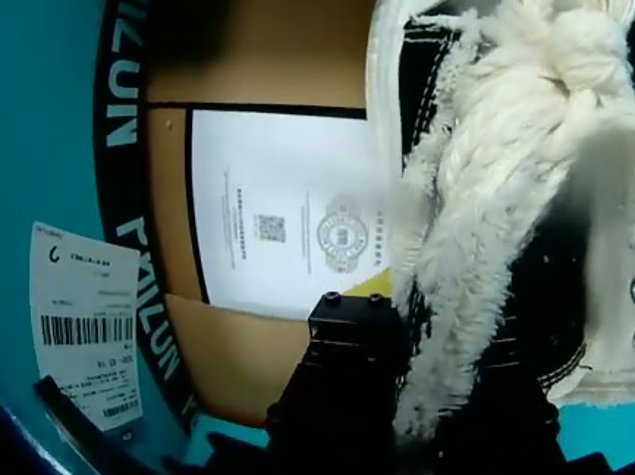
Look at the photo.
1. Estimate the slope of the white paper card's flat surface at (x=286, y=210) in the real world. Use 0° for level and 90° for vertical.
1°
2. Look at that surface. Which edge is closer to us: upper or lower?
upper
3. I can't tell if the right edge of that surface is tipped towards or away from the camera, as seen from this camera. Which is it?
towards
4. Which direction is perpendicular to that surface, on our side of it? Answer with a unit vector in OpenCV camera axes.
[-0.18, 0.39, -0.90]
